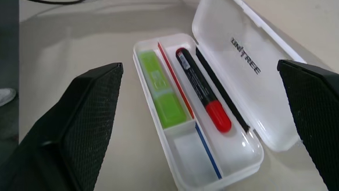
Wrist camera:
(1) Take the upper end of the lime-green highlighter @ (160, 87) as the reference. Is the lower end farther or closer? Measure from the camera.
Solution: Closer.
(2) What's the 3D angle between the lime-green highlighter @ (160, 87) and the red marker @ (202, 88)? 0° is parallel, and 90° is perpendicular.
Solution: 3 degrees.
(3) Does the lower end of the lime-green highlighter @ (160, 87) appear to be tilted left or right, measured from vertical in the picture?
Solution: Right.
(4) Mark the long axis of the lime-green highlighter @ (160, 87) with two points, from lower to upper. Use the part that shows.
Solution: (176, 125) and (144, 50)
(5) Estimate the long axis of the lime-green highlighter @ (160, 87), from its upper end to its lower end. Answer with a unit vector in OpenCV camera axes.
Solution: [0.33, 0.73, -0.59]
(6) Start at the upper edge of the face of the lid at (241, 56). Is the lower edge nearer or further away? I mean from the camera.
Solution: Further away.
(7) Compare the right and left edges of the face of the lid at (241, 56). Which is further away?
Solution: Left.
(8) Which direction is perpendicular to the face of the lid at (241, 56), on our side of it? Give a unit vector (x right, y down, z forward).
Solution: [-0.92, 0.16, -0.35]
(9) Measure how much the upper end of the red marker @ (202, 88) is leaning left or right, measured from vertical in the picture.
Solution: Left by 31 degrees.
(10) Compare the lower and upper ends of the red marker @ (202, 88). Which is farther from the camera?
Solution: Upper.
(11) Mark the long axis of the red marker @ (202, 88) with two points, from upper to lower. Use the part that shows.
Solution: (178, 49) and (228, 131)
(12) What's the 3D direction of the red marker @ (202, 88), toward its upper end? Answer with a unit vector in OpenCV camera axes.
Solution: [-0.36, -0.75, 0.55]
